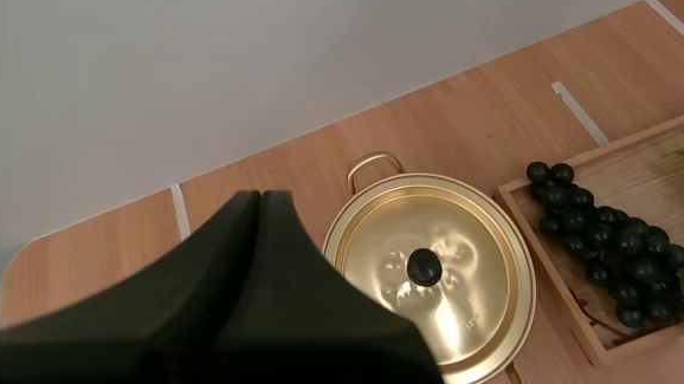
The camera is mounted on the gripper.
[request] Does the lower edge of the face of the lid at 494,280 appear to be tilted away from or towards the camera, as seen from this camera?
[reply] Towards the camera.
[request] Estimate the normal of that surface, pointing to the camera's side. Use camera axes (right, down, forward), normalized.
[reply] (-0.08, -0.39, -0.92)
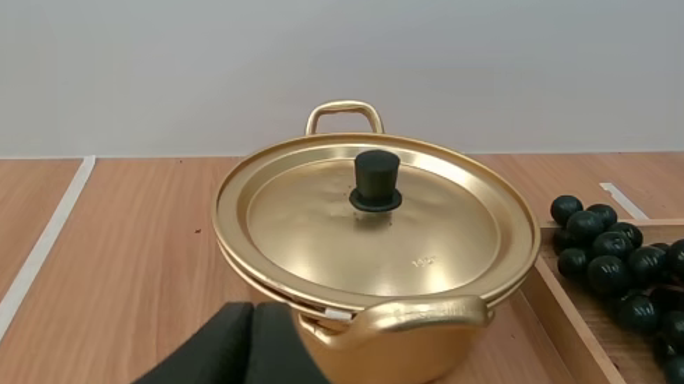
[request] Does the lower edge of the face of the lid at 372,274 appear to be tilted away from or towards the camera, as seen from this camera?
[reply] Towards the camera.
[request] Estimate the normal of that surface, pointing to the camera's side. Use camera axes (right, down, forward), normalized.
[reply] (0.07, -0.85, -0.52)
